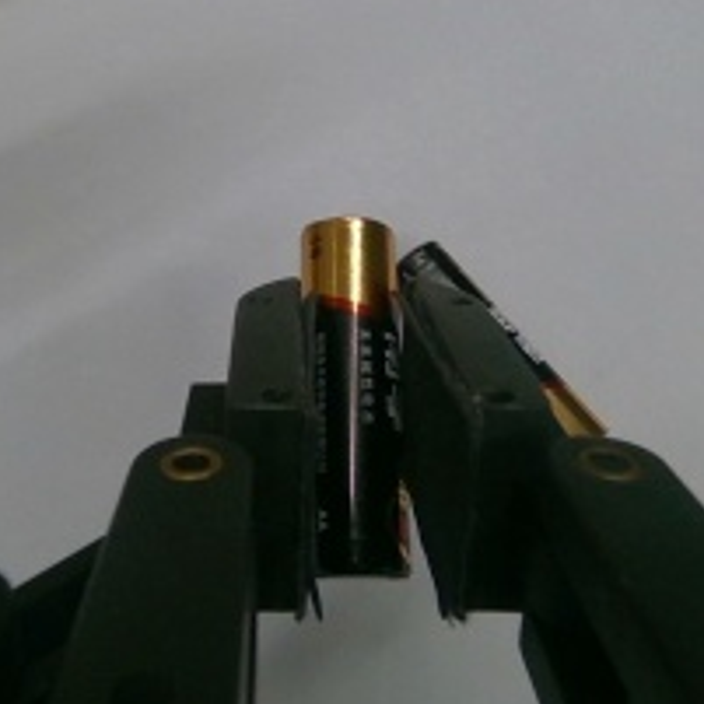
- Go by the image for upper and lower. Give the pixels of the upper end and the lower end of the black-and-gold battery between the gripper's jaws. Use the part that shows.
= (344, 220) and (363, 576)
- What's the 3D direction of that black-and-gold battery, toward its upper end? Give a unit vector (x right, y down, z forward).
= x=-0.05, y=-0.93, z=0.35
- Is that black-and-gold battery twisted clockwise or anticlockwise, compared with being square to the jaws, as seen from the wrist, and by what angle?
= Anticlockwise by 1°
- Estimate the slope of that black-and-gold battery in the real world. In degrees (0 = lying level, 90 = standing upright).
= 2°
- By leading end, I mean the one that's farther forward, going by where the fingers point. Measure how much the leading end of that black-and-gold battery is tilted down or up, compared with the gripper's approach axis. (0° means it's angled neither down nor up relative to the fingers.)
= Up by 48°
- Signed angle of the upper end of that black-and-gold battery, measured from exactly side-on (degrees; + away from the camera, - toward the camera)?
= 19
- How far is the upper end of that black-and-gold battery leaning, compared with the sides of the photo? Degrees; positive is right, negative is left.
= -3
